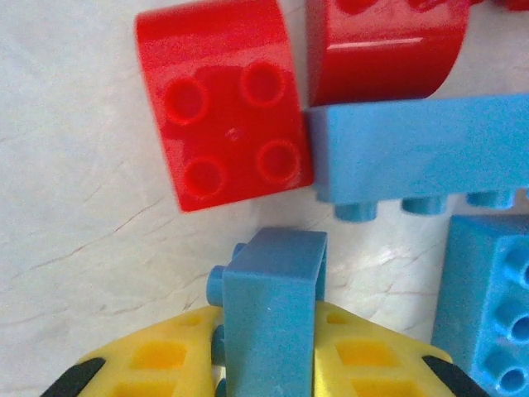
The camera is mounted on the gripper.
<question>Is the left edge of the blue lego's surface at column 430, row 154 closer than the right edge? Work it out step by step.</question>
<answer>Normal (right, down, forward): x=0.09, y=0.22, z=-0.97
Result: yes</answer>
